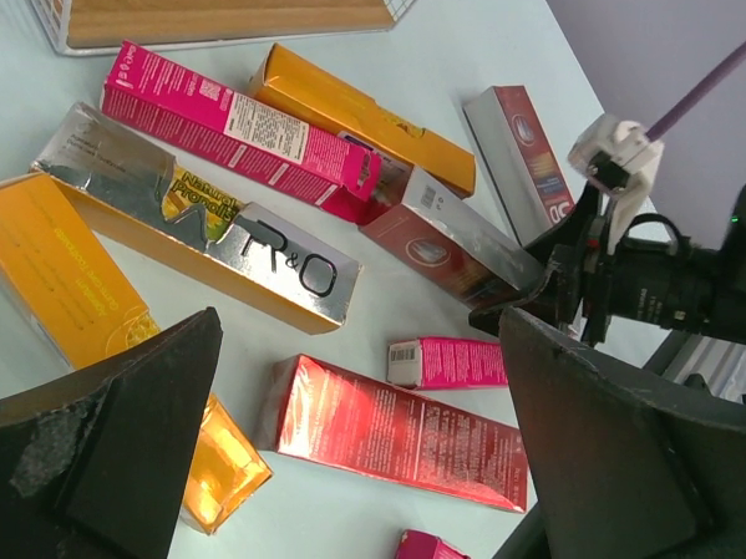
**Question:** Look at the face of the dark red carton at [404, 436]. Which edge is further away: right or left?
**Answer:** Right

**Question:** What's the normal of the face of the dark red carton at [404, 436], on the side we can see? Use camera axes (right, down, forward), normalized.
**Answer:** [0.54, -0.27, -0.80]

